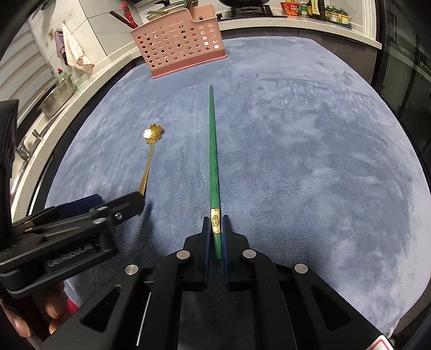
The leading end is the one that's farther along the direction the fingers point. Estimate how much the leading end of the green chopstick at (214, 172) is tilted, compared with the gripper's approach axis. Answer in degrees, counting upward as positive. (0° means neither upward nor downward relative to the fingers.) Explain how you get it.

Ends: upper (211, 85); lower (217, 260)
Axis, lower to upper (right, down, forward): (-0.03, -0.83, 0.55)
Fingers: (0.00, -0.22, 0.98)
Result: 44

